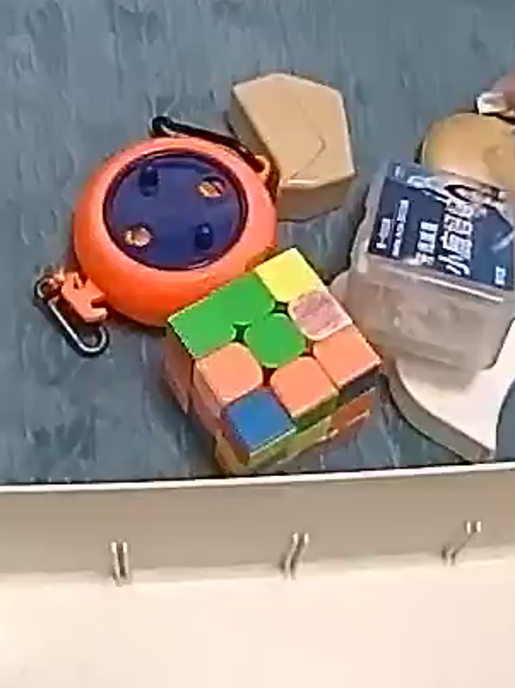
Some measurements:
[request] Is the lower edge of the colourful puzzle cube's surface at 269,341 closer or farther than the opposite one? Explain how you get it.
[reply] Normal (right, down, forward): (0.05, -0.45, -0.89)
Result: closer
